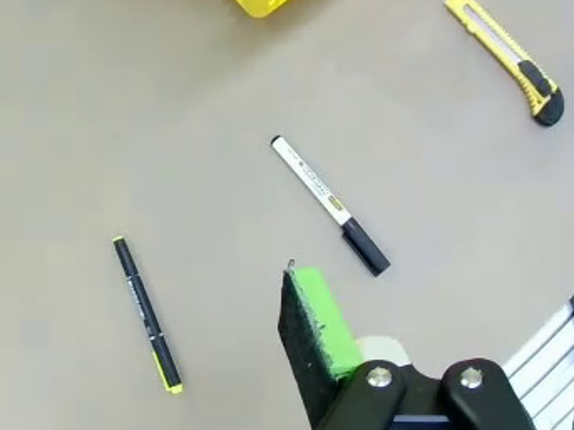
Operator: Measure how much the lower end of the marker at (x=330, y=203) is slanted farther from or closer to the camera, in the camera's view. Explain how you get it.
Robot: Ends: lower (x=384, y=270); upper (x=275, y=137)
Axis, upper to lower (right, down, forward): (0.63, 0.77, -0.14)
Result: Closer by 6°.
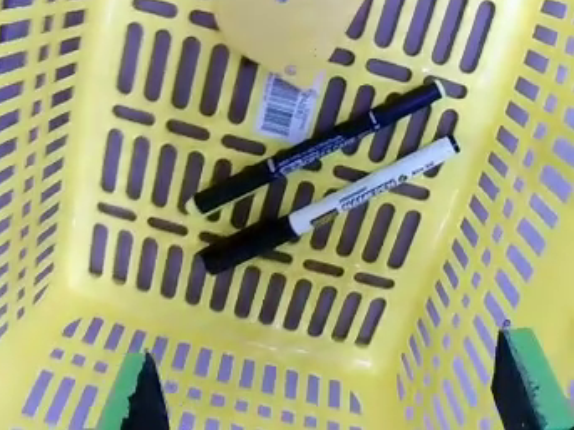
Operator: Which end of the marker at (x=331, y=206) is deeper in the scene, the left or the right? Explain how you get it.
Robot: Ends: right (x=457, y=145); left (x=205, y=265)
Axis, left to right (right, down, forward): (0.88, -0.42, -0.23)
Result: Left.
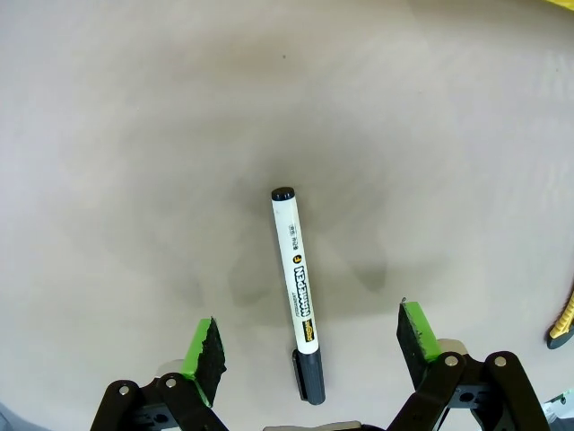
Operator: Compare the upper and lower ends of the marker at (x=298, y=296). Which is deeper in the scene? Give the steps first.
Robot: Ends: lower (x=315, y=404); upper (x=282, y=187)
Axis, upper to lower (right, down, forward): (0.14, 0.93, 0.34)
Result: Lower.
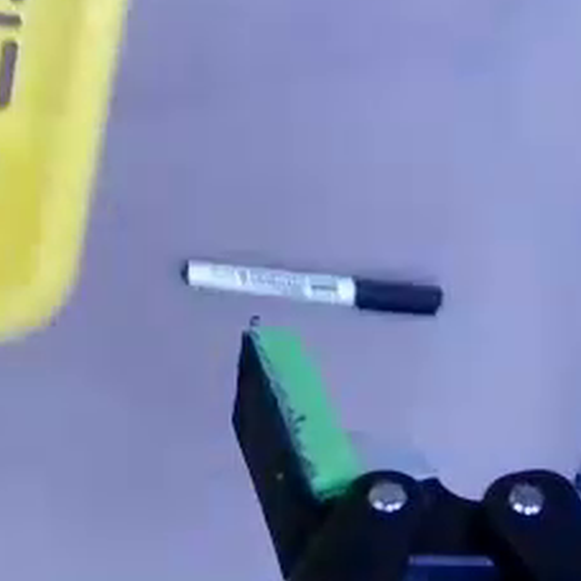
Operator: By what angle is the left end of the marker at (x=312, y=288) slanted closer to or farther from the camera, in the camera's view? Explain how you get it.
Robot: Ends: left (x=181, y=273); right (x=441, y=301)
Axis, right to left (right, down, forward): (-0.98, -0.12, -0.16)
Result: Closer by 11°.
